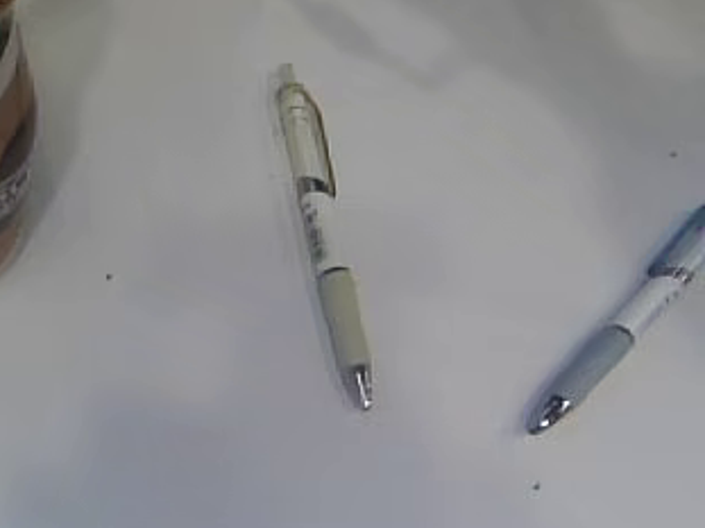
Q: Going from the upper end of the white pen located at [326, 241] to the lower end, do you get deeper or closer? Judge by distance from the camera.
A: closer
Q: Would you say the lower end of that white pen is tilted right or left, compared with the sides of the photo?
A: right
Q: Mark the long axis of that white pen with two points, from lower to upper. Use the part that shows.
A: [363, 410] and [288, 66]
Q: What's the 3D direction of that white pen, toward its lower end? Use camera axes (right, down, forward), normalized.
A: [0.22, 0.87, -0.43]
